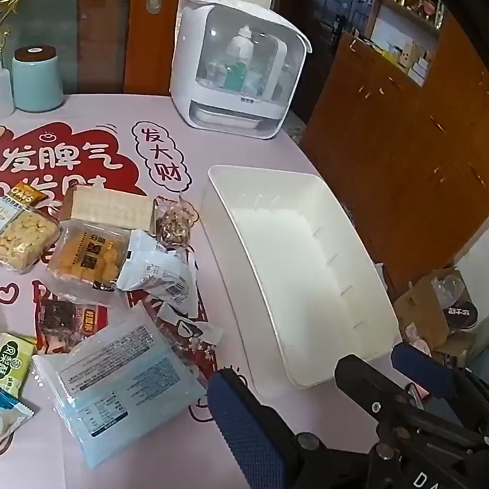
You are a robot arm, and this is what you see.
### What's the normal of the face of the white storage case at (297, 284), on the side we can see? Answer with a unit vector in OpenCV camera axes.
x=0.41, y=-0.60, z=-0.69

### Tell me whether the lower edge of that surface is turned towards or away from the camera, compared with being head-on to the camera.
towards

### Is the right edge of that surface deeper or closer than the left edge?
deeper

